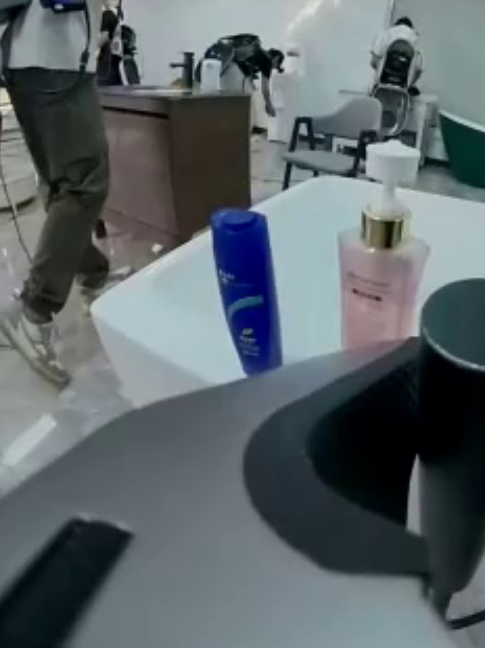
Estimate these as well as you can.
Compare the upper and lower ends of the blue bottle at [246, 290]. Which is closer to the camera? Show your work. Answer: Ends: upper [235, 208]; lower [265, 372]
Axis, lower to upper (right, down, forward): (-0.18, -0.76, -0.62)
Result: the upper end
